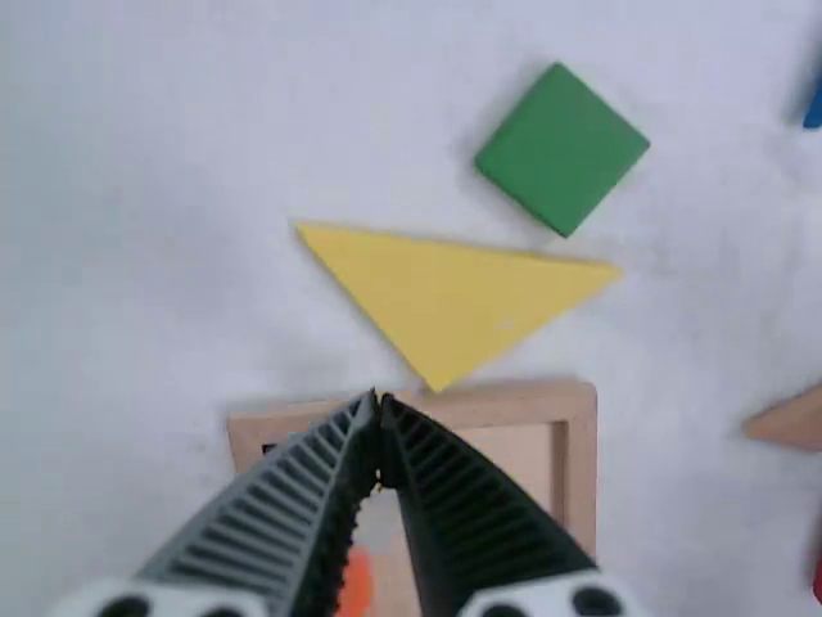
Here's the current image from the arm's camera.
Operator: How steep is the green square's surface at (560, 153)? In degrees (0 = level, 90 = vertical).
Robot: 3 degrees
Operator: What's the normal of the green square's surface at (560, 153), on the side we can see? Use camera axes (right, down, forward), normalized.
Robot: x=0.00, y=0.36, z=-0.93
